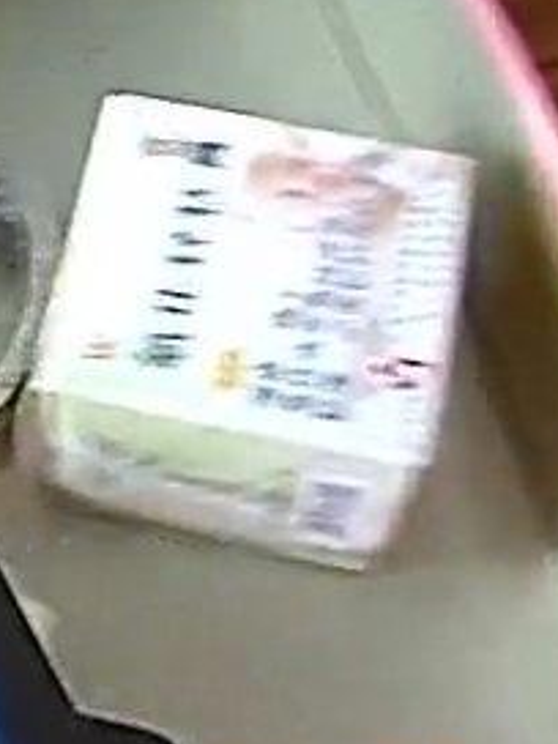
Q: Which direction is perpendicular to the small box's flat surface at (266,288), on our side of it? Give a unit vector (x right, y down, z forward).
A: x=0.07, y=-0.40, z=-0.91
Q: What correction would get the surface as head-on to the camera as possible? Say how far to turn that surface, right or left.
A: turn it 4 deg left
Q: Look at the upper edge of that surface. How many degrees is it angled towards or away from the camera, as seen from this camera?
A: 27 deg away from the camera
